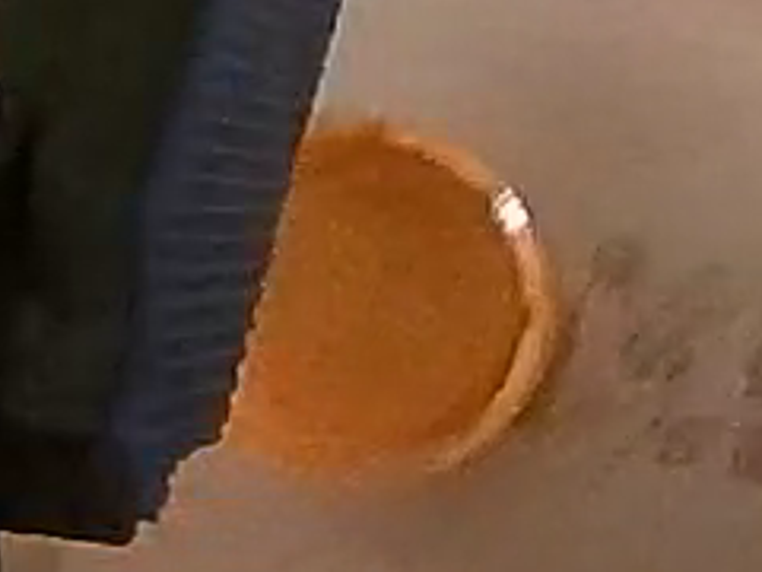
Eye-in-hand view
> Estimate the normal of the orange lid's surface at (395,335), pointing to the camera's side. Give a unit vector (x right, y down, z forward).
x=-0.36, y=0.04, z=-0.93
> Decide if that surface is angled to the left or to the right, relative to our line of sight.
to the left
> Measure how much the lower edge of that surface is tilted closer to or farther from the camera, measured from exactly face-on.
farther from the camera by 4°
